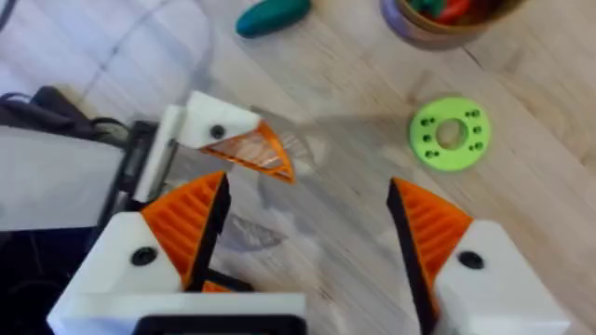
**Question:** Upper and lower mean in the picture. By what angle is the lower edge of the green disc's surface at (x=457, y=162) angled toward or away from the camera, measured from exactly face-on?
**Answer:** Away from the camera by 6°.

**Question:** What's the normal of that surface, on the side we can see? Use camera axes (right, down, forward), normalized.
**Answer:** x=-0.06, y=0.12, z=-0.99

